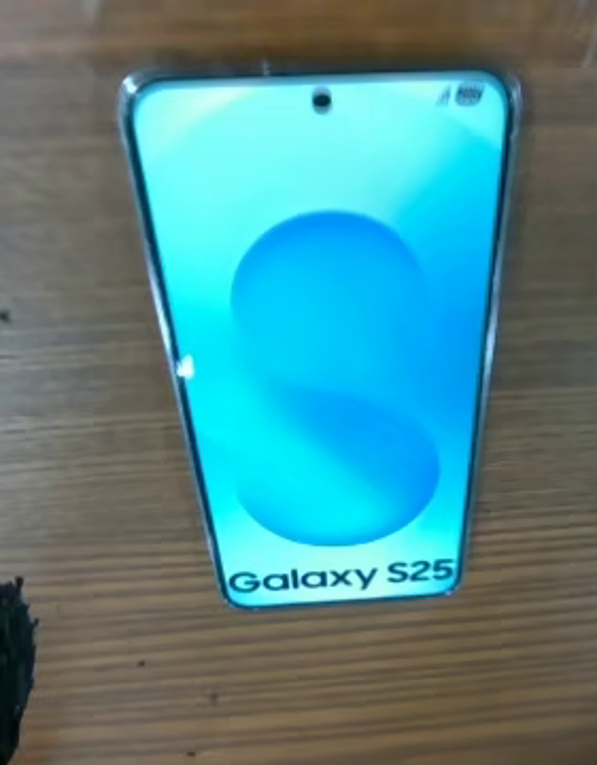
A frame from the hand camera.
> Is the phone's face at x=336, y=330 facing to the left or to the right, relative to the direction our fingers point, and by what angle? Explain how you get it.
Normal (right, down, forward): (0.02, 0.58, -0.81)
Fingers: (0.09, -0.44, 0.89)
Result: to the right by 6°
